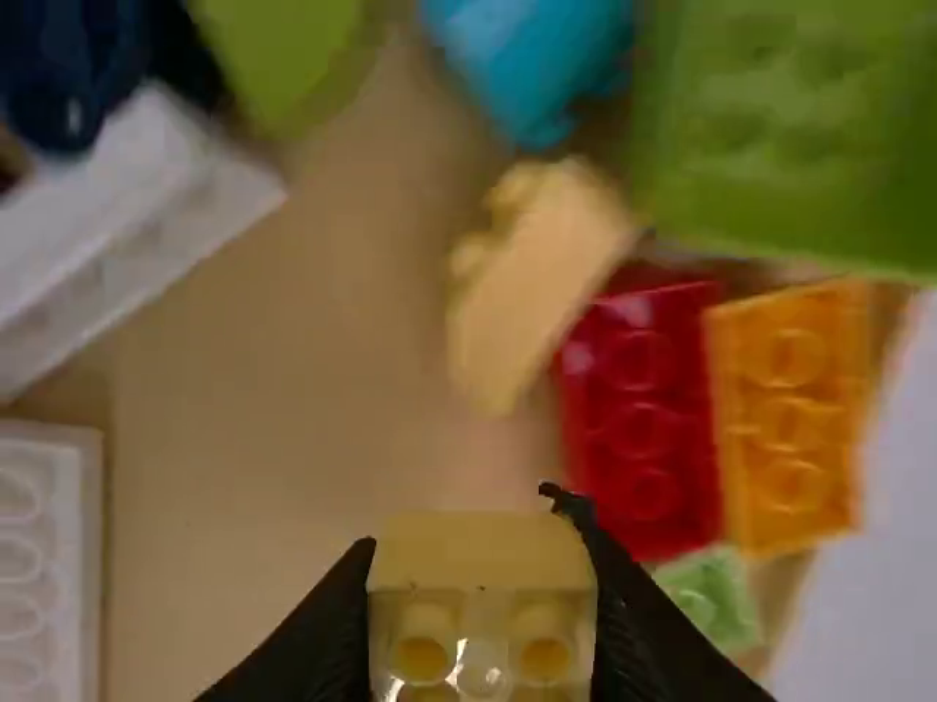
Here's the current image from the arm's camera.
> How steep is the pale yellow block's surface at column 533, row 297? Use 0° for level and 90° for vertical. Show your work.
Normal (right, down, forward): [0.04, 0.27, -0.96]
Up: [0.07, 0.27, -0.96]
Result: 2°
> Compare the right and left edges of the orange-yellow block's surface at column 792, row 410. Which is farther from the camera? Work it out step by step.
Normal (right, down, forward): [0.08, 0.27, -0.96]
Result: The right edge
